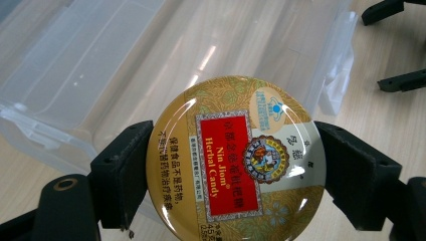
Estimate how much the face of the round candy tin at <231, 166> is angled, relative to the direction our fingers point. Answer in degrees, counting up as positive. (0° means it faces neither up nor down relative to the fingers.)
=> 25
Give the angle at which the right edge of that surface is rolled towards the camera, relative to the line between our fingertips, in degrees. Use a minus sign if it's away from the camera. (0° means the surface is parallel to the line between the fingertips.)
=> -1
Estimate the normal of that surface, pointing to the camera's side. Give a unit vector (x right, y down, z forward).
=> x=0.01, y=-0.13, z=-0.99
